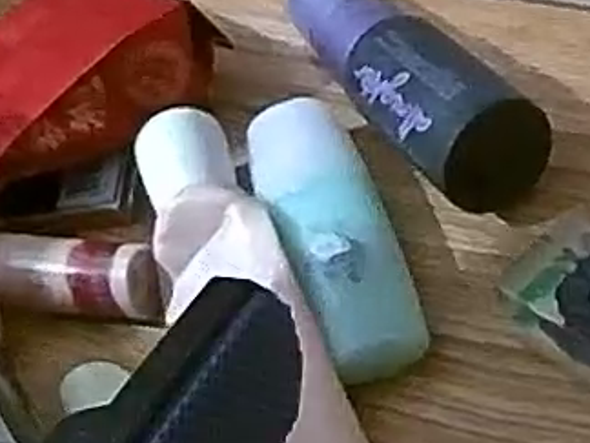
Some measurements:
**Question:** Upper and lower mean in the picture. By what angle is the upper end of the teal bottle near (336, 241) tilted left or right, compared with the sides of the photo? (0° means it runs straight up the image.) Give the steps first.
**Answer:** Ends: upper (281, 101); lower (397, 378)
Result: 23 deg left

